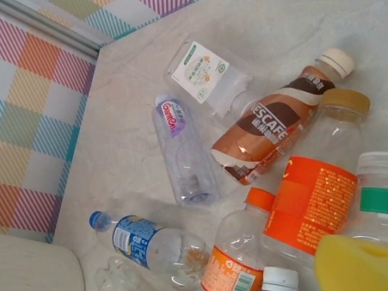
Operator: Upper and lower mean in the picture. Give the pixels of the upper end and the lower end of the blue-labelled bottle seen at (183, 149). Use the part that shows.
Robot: (163, 93) and (203, 206)
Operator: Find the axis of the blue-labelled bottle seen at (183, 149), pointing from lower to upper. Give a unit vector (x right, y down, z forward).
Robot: (-0.30, -0.79, 0.53)
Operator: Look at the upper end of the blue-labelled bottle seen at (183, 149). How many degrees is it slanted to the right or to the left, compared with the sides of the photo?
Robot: left by 20 degrees
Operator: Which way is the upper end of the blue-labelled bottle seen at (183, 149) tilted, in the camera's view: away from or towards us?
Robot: away
